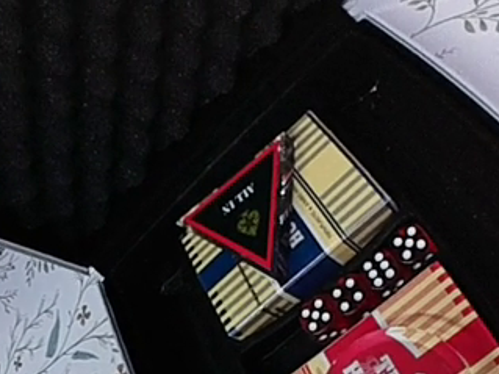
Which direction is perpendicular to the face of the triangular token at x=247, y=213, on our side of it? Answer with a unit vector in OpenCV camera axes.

(-0.56, -0.40, -0.73)

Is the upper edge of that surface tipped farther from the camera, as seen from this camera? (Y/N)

Y

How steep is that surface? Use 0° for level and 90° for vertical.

2°

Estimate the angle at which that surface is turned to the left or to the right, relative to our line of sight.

37° to the left

